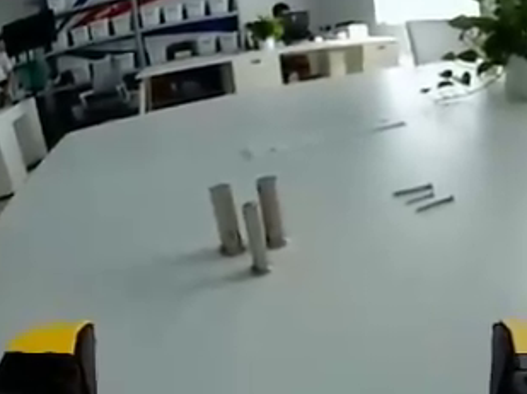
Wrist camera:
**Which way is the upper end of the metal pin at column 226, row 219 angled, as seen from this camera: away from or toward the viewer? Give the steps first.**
Ends: upper column 219, row 184; lower column 234, row 255
Axis, lower to upper (right, down, forward): (-0.13, -0.90, -0.41)
Result: Toward the viewer.

